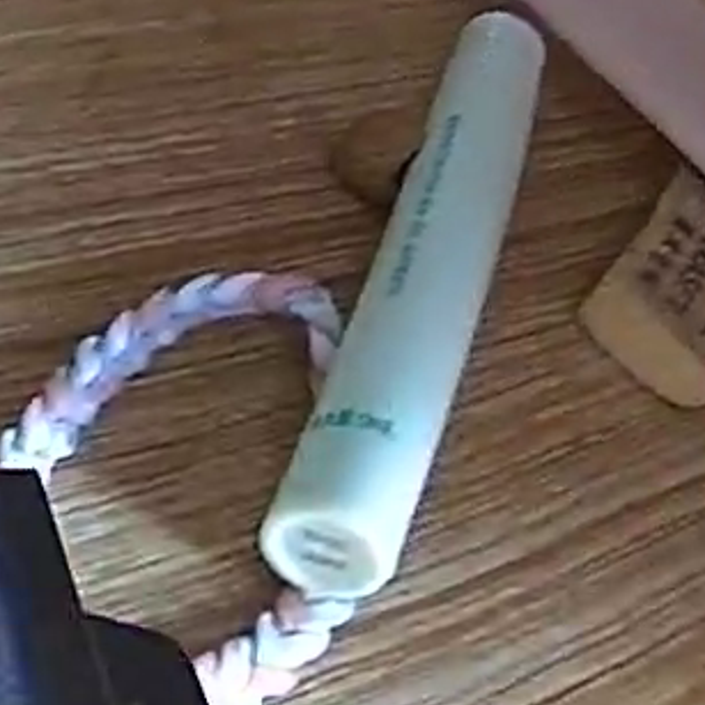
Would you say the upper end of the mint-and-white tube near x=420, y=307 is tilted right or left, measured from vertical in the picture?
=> right
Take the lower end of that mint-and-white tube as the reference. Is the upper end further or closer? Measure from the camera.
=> further
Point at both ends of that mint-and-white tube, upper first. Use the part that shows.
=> x=514, y=15 and x=308, y=593
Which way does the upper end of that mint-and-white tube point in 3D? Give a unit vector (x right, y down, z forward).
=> [0.28, -0.69, 0.67]
